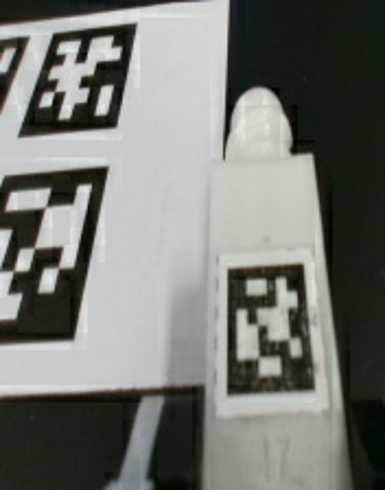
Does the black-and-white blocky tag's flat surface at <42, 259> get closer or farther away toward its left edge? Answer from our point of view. farther away
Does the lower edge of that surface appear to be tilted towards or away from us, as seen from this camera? towards
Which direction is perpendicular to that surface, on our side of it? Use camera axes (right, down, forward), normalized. x=-0.20, y=-0.62, z=-0.76
